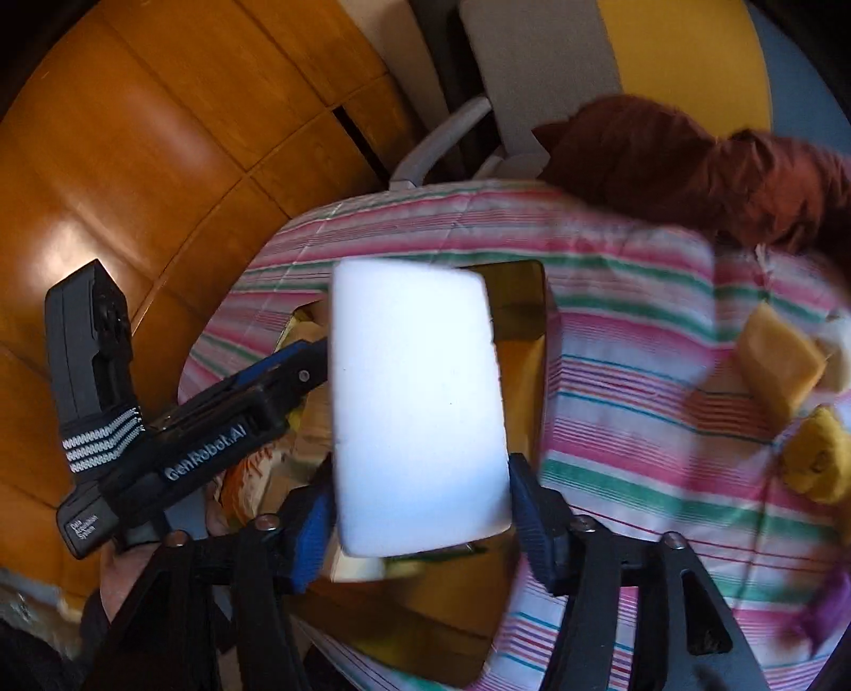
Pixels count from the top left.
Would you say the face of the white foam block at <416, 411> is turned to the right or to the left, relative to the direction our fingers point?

to the right

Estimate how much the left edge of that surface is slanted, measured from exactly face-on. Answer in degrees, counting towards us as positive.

16

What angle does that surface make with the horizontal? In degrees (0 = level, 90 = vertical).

49°

